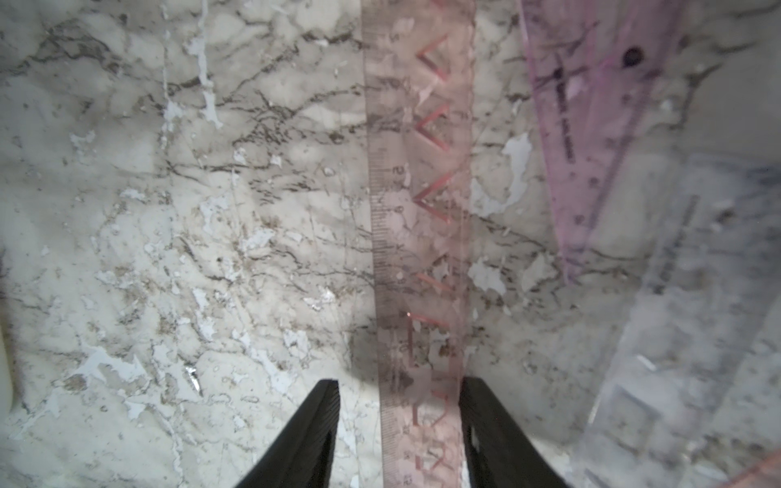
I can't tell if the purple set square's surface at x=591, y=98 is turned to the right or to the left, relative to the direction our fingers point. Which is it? Left.
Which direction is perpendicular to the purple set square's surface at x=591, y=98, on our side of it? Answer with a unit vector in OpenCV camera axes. [-0.21, 0.23, -0.95]
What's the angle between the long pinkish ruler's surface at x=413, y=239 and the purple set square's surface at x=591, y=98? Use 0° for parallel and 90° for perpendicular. 0 deg.
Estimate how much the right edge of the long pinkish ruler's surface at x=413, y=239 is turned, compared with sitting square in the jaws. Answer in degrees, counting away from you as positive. -11
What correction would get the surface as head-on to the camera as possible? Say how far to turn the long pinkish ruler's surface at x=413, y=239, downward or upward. Turn it 13 deg up.
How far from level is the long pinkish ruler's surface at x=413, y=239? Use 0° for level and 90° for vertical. 0 deg.
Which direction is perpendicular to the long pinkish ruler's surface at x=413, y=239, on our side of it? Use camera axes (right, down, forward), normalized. [-0.21, 0.23, -0.95]
